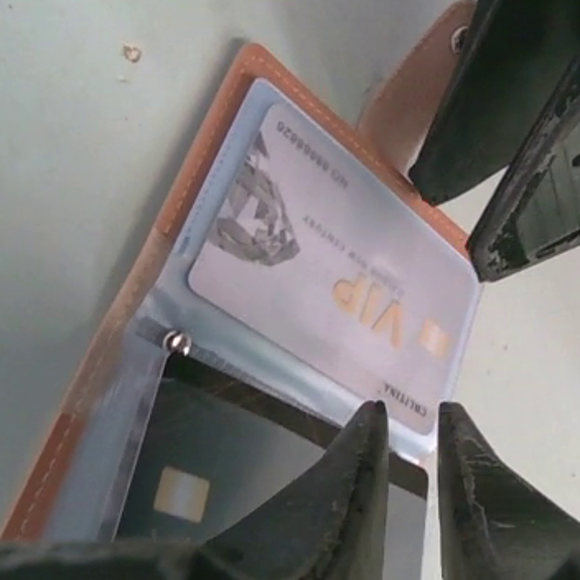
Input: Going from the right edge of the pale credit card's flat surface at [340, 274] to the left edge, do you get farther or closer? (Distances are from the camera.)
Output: Closer
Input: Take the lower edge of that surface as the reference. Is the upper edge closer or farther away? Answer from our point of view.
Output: Farther away
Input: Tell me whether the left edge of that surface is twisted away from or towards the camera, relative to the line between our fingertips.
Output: Towards
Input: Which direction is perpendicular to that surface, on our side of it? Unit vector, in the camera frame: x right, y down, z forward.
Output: [0.63, -0.17, -0.76]
